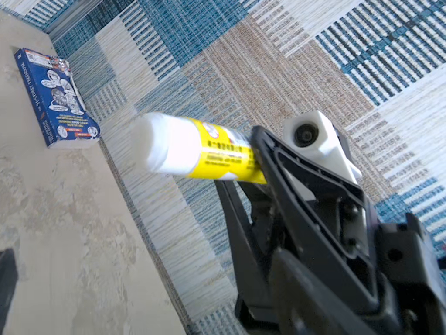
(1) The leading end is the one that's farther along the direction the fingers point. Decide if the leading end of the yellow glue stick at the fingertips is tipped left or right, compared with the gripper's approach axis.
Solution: right
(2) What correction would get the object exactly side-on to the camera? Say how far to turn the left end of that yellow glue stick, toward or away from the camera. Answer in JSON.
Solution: {"turn": "away", "degrees": 49}
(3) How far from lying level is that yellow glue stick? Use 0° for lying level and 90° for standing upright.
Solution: 21°
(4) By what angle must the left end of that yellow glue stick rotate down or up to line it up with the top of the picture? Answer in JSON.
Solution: {"turn": "down", "degrees": 14}
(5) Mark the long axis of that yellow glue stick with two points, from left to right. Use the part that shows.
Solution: (130, 135) and (267, 168)
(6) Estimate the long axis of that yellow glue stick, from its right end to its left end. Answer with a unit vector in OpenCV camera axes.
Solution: x=-0.62, y=-0.10, z=-0.78
